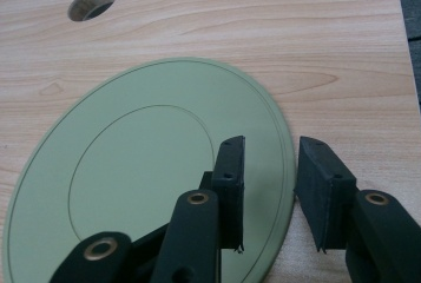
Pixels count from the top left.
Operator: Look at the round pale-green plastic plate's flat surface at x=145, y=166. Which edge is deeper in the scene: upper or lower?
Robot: Upper
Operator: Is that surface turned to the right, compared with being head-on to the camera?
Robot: No
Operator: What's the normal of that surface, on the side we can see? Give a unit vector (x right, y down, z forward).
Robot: [-0.33, -0.44, -0.83]
